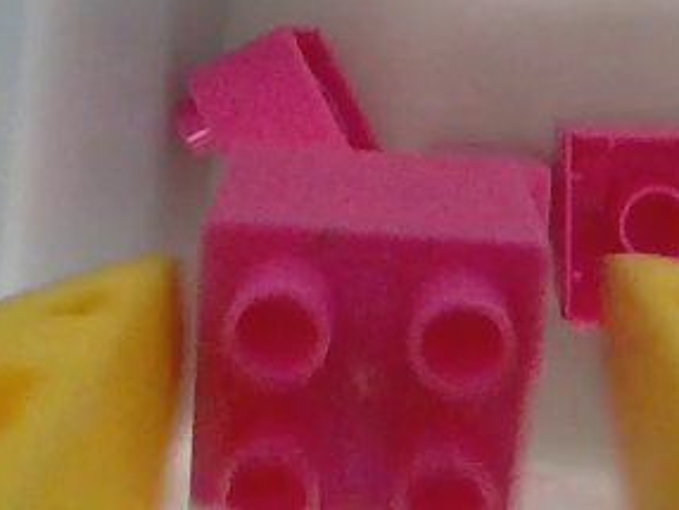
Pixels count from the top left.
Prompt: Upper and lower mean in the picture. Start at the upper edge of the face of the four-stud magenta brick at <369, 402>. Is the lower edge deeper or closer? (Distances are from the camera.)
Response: Deeper.

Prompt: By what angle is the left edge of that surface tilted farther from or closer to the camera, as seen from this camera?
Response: 3° farther from the camera.

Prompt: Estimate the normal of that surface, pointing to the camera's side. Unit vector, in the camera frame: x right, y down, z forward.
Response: x=-0.08, y=0.36, z=-0.93

